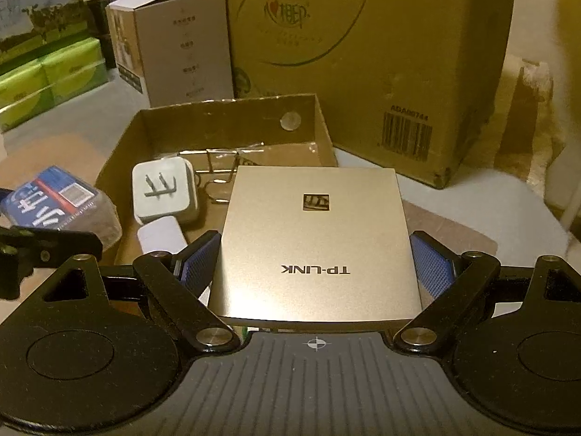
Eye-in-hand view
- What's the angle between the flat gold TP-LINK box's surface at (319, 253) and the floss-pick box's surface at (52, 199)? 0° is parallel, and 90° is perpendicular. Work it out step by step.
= Normal (right, down, forward): [-0.04, -0.61, -0.79]
Other normal: [-0.05, -0.74, -0.68]
Result: 10°.
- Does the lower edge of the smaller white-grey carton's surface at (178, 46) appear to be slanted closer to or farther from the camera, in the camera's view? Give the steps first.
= Normal (right, down, forward): [0.69, 0.48, -0.54]
Result: Farther.
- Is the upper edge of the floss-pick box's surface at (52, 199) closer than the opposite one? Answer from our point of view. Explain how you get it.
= Normal (right, down, forward): [-0.05, -0.74, -0.68]
Result: No.
